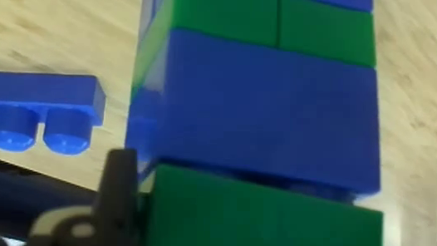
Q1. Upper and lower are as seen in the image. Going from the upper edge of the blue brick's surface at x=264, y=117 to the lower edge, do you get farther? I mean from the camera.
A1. No

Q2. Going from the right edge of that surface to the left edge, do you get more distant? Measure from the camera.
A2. No

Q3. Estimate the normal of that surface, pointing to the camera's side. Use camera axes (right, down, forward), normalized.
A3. [0.27, -0.33, -0.90]

